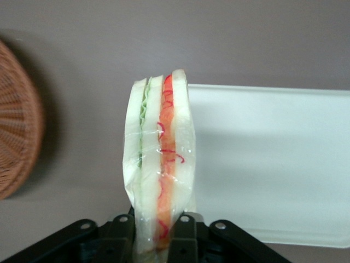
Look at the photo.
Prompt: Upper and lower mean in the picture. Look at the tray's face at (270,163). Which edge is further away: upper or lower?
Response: the lower edge

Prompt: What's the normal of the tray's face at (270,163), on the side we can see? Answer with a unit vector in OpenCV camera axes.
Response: x=-0.07, y=0.17, z=-0.98

